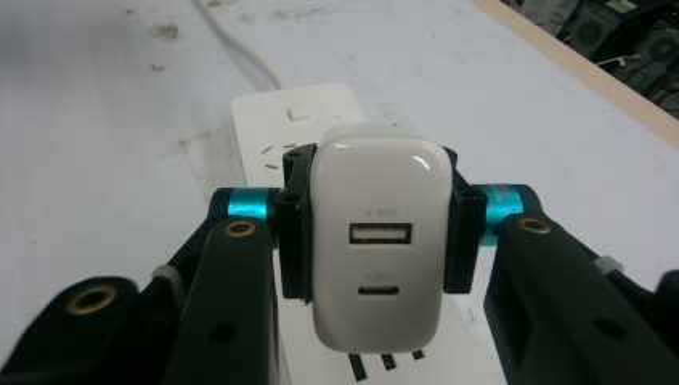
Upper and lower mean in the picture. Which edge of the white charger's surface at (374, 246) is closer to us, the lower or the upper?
upper

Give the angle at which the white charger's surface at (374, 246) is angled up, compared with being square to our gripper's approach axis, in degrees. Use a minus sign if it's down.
6

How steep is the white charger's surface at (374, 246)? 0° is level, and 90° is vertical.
47°

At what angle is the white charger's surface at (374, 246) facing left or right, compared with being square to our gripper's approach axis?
1° left

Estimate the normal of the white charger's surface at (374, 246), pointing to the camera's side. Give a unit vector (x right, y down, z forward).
(-0.01, 0.20, -0.98)

